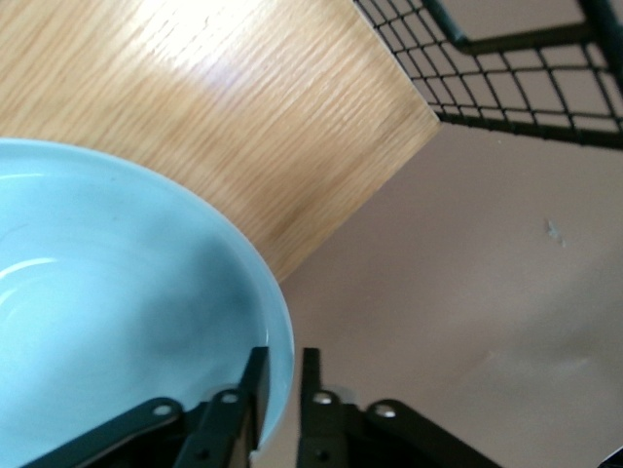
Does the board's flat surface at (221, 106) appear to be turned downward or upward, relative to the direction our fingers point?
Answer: downward
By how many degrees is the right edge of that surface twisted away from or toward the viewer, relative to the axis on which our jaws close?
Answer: 9° away from the viewer
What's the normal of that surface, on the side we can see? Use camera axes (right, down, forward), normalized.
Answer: [0.16, 0.36, -0.92]
